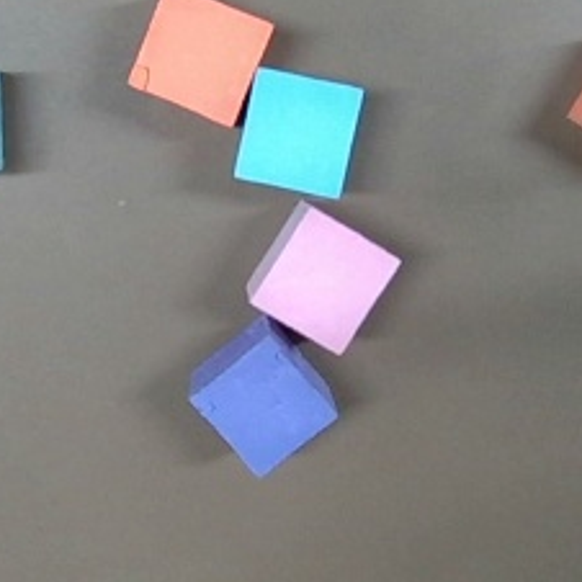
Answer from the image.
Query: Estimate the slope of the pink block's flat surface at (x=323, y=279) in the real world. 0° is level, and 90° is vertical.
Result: 1 deg
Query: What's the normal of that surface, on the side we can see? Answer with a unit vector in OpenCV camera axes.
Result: (0.07, 0.15, -0.99)
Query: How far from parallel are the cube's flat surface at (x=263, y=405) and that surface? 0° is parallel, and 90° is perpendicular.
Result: 1 deg
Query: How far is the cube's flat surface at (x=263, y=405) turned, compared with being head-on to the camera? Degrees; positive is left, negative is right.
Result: -2
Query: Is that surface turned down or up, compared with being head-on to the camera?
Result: down
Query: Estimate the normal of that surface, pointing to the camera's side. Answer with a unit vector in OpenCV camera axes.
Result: (0.07, 0.17, -0.98)
